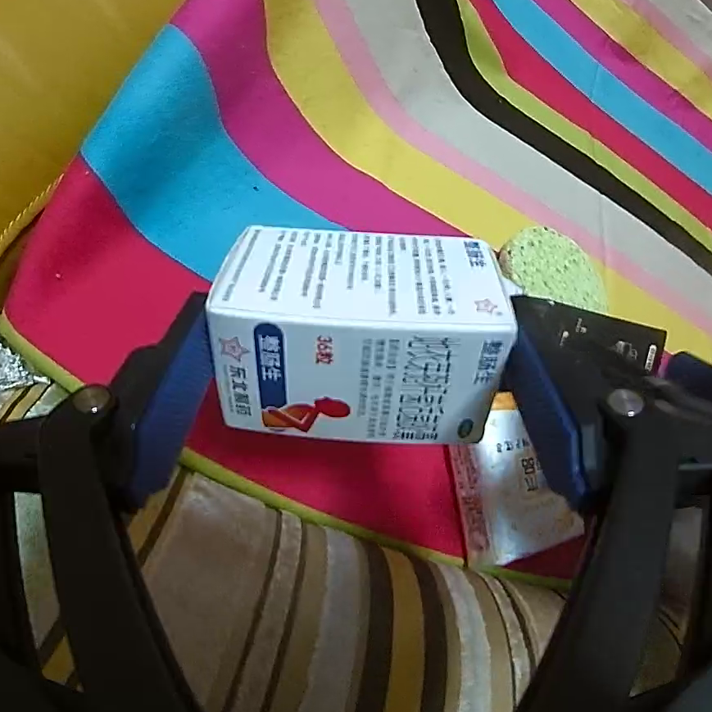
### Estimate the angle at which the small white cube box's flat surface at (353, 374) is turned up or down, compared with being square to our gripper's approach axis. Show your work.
Normal (right, down, forward): [-0.04, 0.66, -0.75]
Fingers: [0.00, -0.59, 0.80]
Result: Down by 5°

